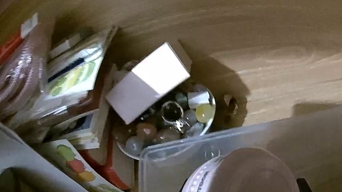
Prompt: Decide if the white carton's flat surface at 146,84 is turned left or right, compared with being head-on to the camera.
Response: Left.

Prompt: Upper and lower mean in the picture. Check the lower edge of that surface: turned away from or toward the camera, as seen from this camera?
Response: Away from the camera.

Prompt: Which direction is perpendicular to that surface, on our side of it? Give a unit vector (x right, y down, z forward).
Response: x=-0.09, y=0.36, z=-0.93

